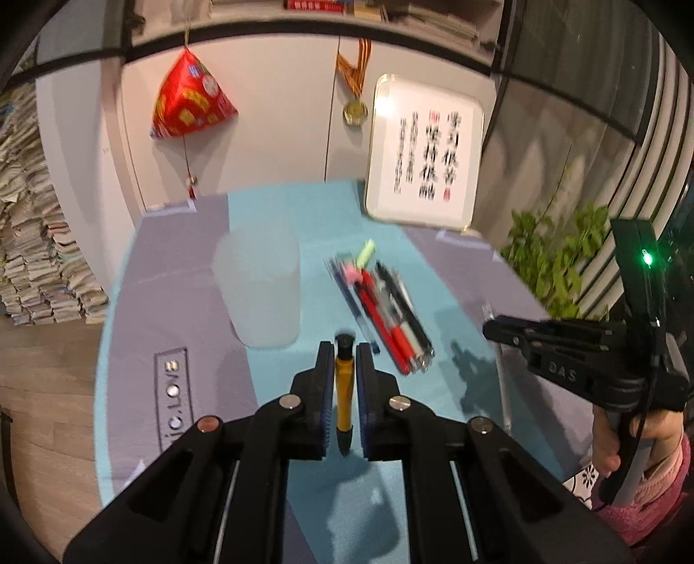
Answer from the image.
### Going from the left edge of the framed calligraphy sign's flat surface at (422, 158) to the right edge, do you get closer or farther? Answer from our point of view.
Farther.

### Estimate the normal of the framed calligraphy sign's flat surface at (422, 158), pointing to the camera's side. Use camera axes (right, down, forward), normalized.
[0.07, 0.37, -0.93]

